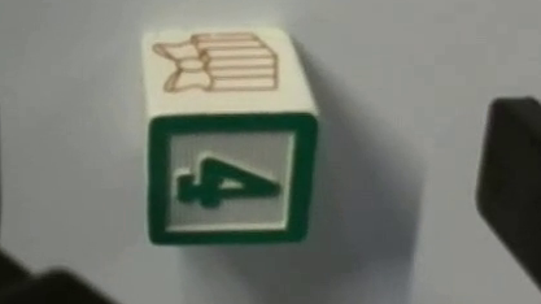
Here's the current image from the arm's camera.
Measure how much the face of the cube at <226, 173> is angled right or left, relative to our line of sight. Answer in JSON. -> {"direction": "right", "degrees": 9}
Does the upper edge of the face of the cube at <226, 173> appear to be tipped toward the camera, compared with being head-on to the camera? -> Yes.
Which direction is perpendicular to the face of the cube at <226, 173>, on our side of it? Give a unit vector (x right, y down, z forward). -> (0.16, 0.56, -0.81)
